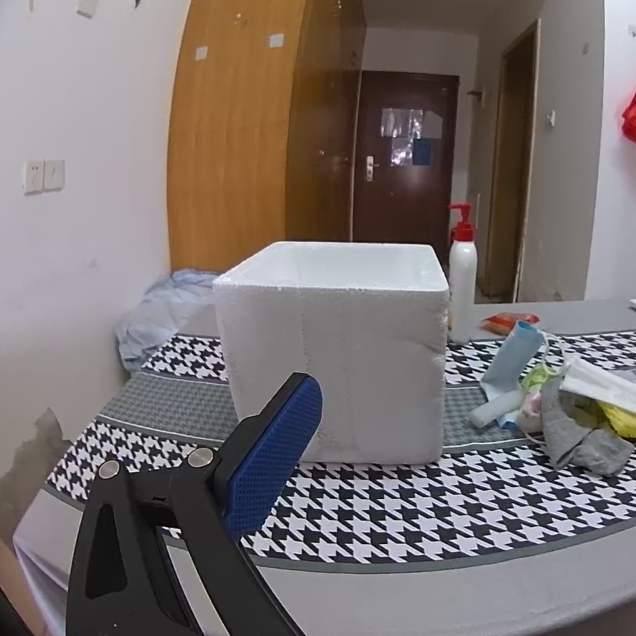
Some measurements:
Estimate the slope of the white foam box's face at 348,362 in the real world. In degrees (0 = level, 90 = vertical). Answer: 90°
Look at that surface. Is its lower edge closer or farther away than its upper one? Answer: farther away
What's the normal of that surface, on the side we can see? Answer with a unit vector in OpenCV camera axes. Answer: [-0.18, 0.36, -0.91]
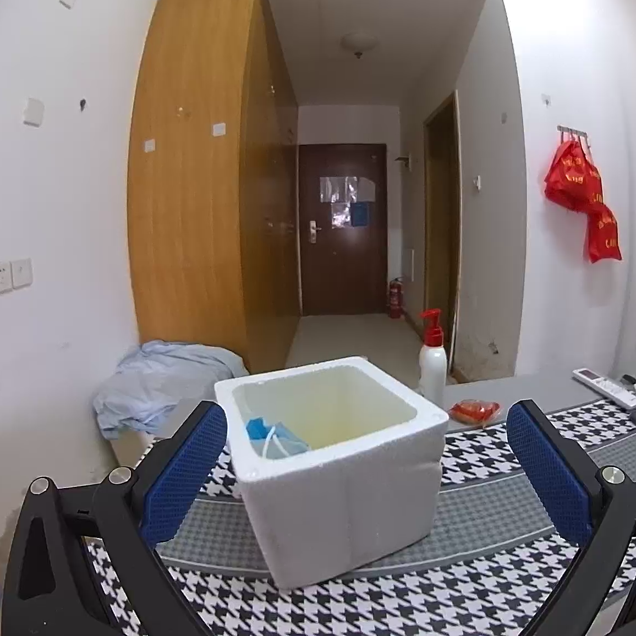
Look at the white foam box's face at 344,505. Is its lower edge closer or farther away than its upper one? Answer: farther away
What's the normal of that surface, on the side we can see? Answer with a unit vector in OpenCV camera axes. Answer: [0.37, 0.22, -0.90]
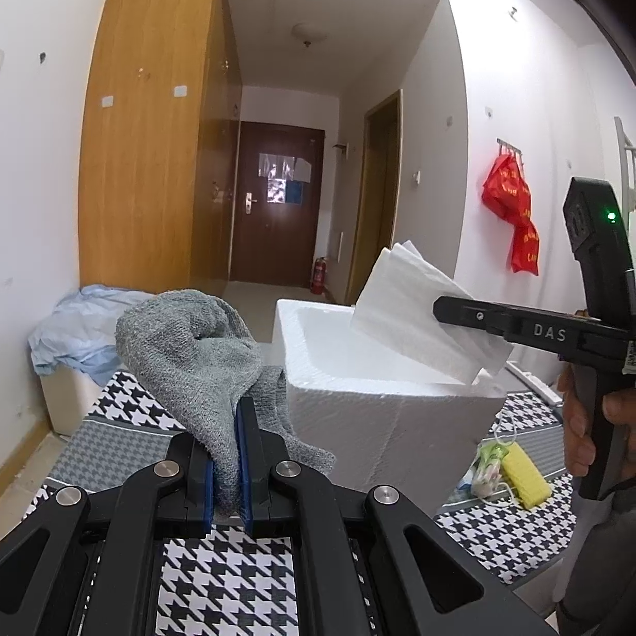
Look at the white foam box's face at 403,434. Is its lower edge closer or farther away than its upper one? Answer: farther away
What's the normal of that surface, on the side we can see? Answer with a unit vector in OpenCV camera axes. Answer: [0.17, 0.34, -0.92]
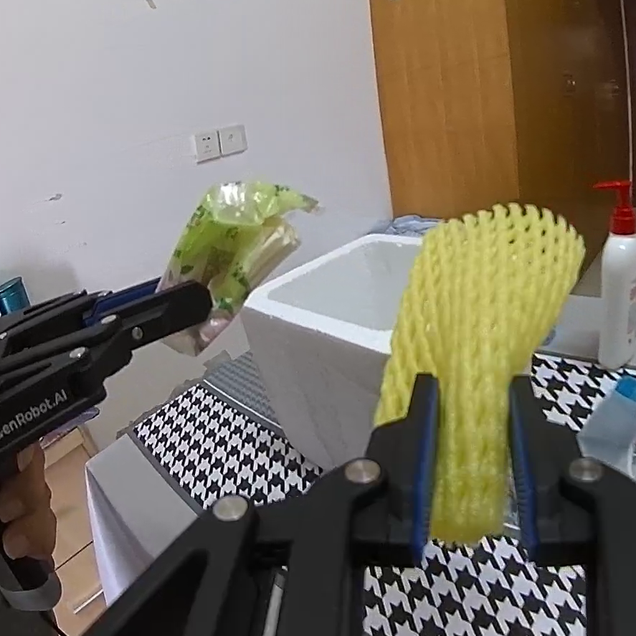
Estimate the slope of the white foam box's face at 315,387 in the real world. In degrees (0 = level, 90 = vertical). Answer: 89°
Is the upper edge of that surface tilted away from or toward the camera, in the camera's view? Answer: toward
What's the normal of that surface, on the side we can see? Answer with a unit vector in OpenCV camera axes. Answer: [-0.72, 0.44, -0.54]
